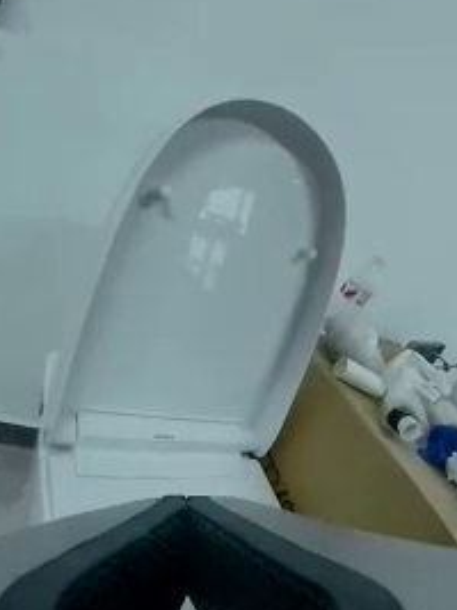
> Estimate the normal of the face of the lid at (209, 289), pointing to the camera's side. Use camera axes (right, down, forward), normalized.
(0.46, 0.31, -0.83)
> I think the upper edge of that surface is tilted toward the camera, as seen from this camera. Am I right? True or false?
True
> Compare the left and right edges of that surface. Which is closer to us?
Left
